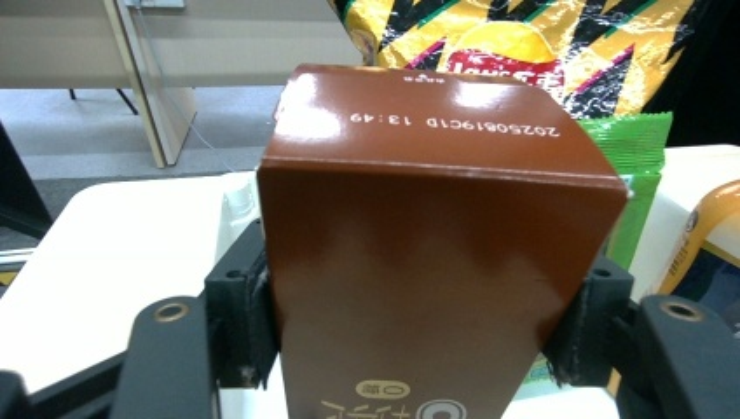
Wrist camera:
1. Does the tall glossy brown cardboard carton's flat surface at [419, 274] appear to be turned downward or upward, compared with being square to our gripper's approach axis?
downward
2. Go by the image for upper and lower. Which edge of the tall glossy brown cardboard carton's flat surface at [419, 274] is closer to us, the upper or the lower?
the upper edge
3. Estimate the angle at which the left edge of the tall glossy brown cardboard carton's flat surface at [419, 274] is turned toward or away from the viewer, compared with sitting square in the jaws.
0°
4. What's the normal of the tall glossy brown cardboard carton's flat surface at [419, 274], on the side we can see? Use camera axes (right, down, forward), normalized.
x=0.00, y=0.59, z=-0.81
